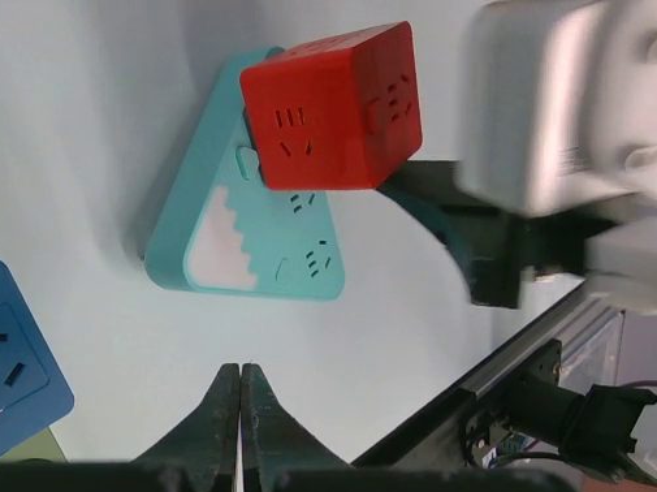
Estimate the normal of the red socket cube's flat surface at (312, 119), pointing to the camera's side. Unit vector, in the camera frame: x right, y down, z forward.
[-0.48, 0.49, -0.73]
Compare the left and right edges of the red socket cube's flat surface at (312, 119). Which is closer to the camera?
The right edge.
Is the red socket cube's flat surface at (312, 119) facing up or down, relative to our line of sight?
Down.
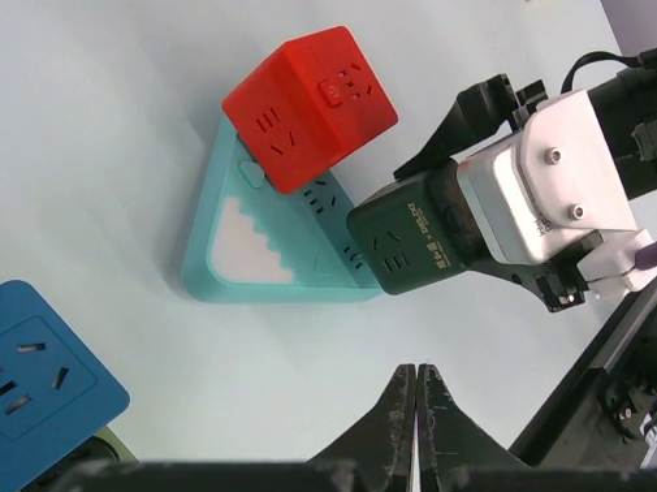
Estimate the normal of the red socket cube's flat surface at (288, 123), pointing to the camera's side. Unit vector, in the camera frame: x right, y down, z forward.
[-0.51, 0.47, -0.72]
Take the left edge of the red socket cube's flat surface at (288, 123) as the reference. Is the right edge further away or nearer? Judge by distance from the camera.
Nearer.
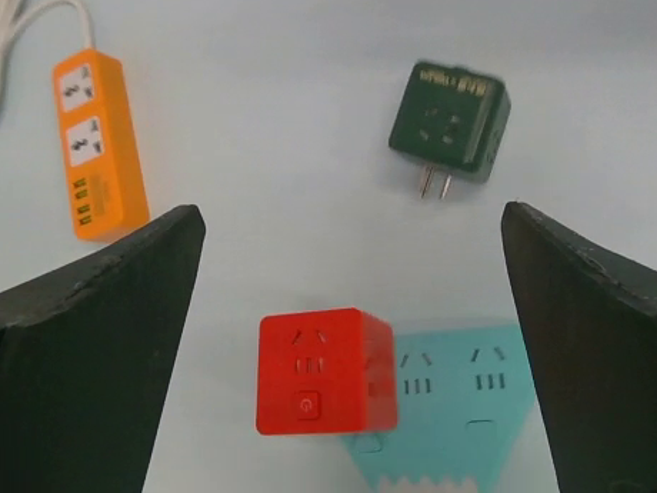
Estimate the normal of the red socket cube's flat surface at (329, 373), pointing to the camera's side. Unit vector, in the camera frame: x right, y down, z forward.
[-0.36, -0.25, -0.90]
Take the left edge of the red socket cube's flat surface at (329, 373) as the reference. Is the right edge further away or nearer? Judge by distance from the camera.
Nearer.
